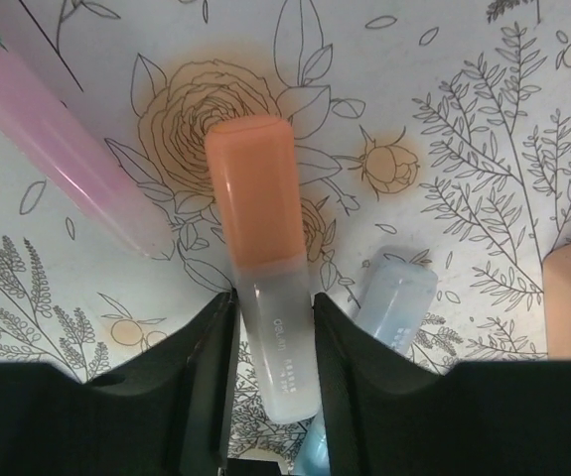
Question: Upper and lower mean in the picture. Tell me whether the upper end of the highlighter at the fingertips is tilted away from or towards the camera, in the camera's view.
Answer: Towards

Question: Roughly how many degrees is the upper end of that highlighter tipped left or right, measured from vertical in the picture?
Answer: 8° left

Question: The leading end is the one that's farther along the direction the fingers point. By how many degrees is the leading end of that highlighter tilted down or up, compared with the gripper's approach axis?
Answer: 67° up

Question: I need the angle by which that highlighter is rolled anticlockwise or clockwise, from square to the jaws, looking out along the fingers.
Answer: 7° anticlockwise

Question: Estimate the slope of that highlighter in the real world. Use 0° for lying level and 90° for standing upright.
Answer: 1°

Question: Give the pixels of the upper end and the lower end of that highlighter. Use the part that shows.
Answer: (248,116) and (293,422)

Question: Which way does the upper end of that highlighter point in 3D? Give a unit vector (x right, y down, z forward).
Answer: x=-0.11, y=-0.89, z=-0.45

